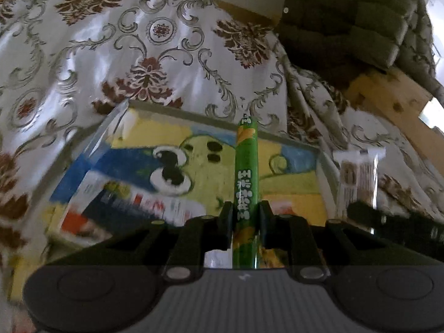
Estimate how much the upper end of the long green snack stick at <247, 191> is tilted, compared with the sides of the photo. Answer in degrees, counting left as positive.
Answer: -1
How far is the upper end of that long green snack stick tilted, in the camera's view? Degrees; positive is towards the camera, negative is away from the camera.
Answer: -27
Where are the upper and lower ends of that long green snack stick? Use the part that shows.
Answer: <248, 114> and <245, 268>
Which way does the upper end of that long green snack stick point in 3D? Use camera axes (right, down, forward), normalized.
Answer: (0.07, -0.87, 0.50)
